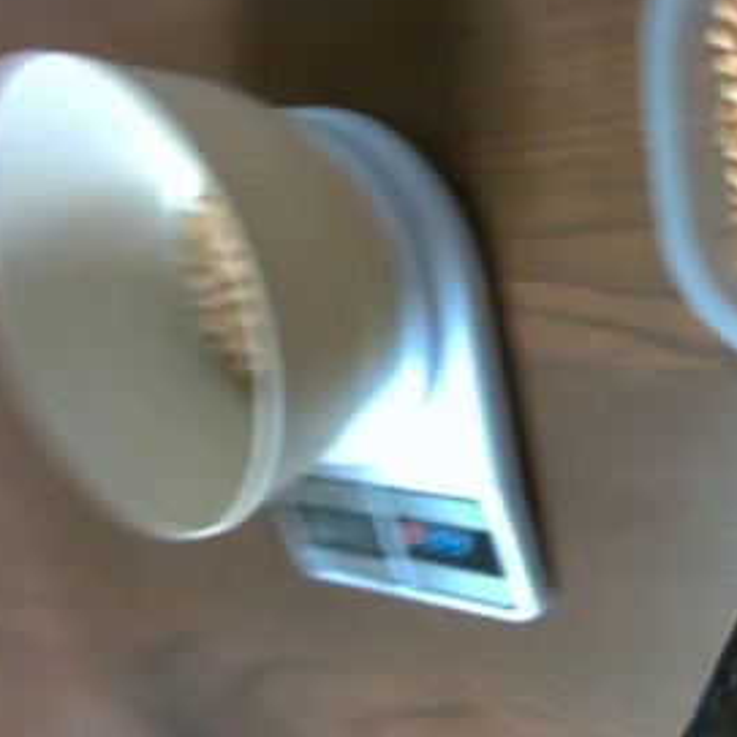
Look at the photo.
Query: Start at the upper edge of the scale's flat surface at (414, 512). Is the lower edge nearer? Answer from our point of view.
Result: no
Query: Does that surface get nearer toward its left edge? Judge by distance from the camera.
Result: no
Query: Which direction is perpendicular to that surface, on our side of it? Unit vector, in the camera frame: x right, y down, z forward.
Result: x=-0.74, y=0.38, z=-0.56
